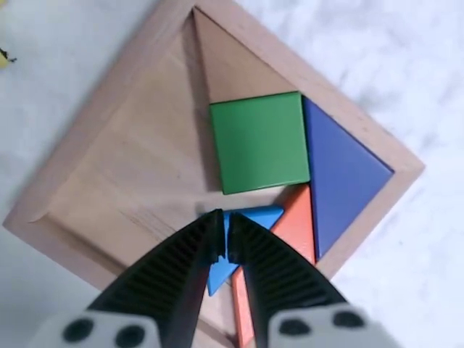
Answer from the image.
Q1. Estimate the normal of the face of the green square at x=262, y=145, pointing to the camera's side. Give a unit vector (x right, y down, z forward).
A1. x=0.05, y=0.16, z=-0.99

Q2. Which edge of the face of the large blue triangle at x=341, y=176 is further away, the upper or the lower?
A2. The lower edge

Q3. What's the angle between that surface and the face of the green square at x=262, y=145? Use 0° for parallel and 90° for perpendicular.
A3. 1°

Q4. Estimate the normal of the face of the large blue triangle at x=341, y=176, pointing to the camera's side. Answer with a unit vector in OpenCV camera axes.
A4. x=0.07, y=0.16, z=-0.98

